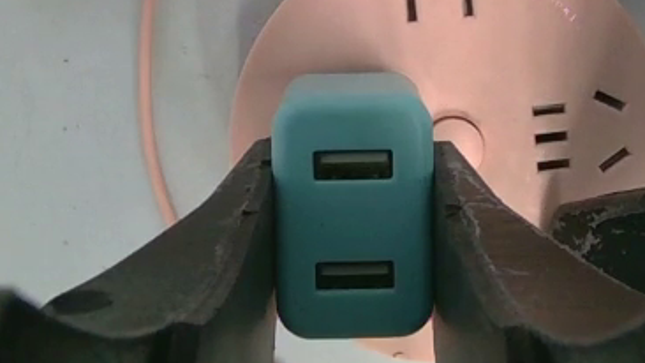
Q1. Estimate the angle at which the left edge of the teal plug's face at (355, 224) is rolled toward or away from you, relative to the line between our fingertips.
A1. 3 deg toward me

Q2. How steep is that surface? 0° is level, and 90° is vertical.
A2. 5 deg

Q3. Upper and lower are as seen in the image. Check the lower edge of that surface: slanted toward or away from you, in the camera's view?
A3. Away from me

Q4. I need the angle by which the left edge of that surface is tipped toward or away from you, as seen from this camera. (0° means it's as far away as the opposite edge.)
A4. 2 deg toward me

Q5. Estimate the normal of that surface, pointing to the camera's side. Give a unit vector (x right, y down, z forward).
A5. (-0.01, 0.11, -0.99)

